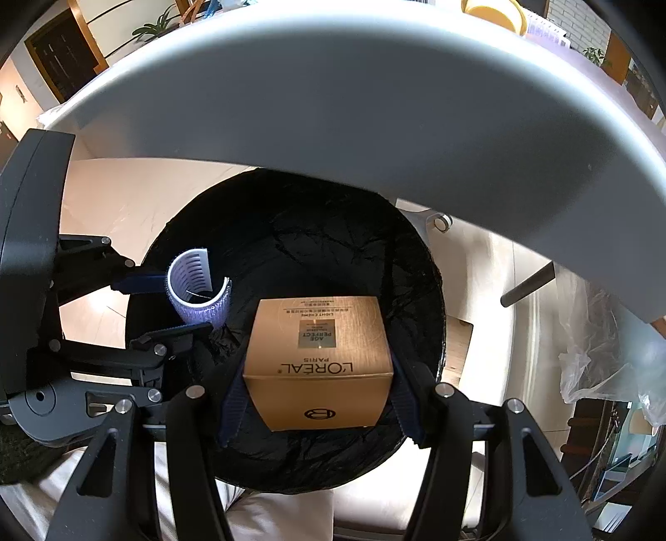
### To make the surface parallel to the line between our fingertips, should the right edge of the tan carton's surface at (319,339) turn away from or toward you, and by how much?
Turn it away from me by 3 degrees

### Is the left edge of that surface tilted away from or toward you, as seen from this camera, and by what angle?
Away from me by 4 degrees

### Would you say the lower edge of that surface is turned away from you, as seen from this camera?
No

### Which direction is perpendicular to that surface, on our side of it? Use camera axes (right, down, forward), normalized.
(-0.02, -0.77, -0.64)

